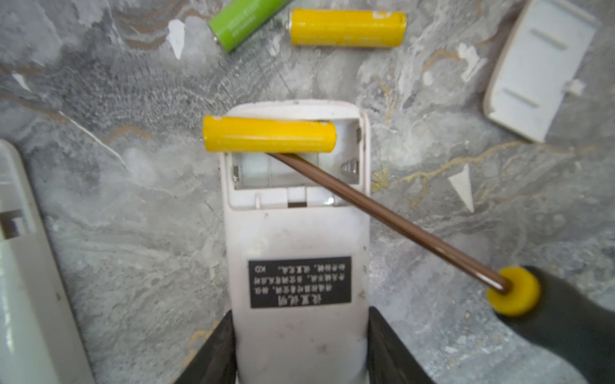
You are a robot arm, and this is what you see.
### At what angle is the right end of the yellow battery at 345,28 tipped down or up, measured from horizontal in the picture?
2° down

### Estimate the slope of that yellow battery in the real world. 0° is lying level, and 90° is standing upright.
2°

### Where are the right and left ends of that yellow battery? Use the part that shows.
405,30 and 288,27

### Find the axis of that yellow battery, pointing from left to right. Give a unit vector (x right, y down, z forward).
[1.00, 0.03, 0.03]

